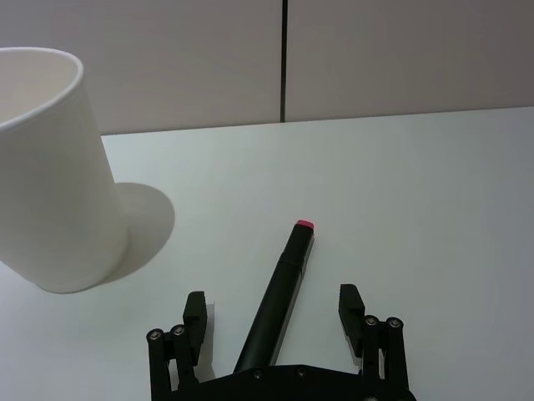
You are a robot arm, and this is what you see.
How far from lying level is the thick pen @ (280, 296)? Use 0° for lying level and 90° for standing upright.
4 deg.

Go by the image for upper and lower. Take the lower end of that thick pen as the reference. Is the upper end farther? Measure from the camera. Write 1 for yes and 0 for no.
1

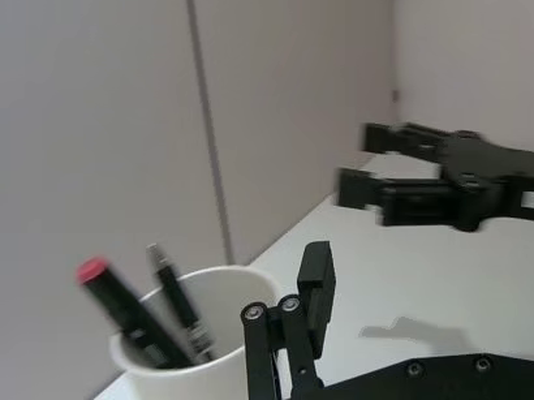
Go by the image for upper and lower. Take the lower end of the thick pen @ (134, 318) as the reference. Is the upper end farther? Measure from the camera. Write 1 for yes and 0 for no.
0

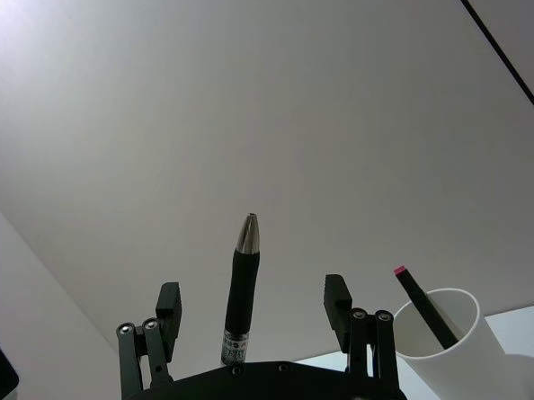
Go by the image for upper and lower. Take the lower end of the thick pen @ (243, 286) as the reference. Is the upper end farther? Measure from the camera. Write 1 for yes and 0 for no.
0

